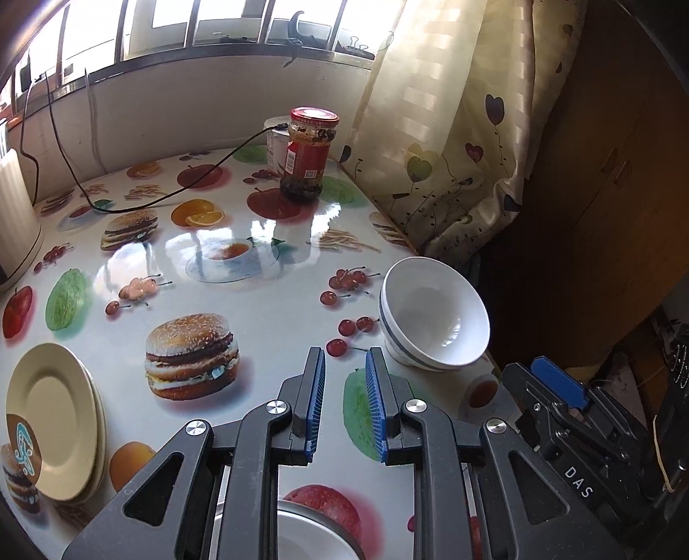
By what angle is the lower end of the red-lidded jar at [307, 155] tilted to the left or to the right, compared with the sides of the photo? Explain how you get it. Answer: Ends: lower [299, 202]; upper [316, 108]
Result: 10° left
